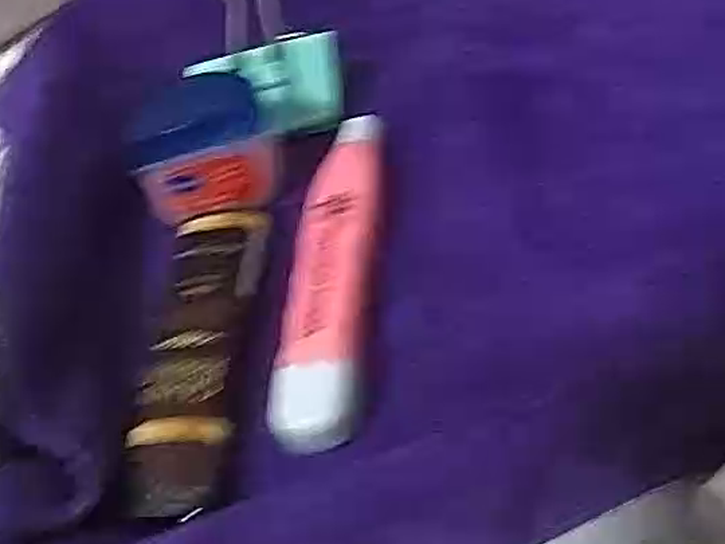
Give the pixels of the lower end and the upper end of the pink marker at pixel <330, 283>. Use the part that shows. <308, 454> and <366, 114>
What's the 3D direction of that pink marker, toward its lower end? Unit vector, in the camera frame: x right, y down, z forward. [-0.11, 0.78, -0.61]
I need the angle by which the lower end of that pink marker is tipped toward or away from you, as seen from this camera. 39 deg toward me
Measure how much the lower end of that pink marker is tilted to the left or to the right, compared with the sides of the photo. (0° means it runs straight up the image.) 10 deg to the left
